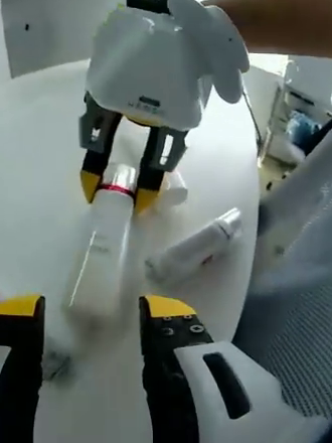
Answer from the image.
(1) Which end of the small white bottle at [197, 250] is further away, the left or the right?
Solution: The right end
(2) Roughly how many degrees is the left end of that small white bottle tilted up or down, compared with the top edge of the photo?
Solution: 36° down
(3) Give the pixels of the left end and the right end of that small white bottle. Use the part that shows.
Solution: [150, 281] and [241, 214]
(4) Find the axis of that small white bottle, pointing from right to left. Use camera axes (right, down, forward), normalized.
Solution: x=-0.76, y=0.42, z=-0.50
